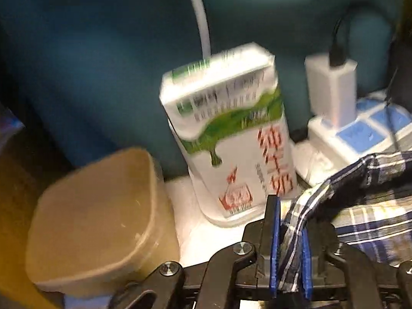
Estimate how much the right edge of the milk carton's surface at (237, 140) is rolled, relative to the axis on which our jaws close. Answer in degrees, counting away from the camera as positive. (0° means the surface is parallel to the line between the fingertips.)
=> 23
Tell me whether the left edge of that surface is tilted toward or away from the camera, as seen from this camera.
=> Toward.
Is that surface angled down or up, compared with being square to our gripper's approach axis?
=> Down.
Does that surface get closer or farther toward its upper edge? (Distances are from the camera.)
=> Closer.
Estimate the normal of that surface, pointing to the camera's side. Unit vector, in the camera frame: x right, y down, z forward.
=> x=0.12, y=0.56, z=-0.82
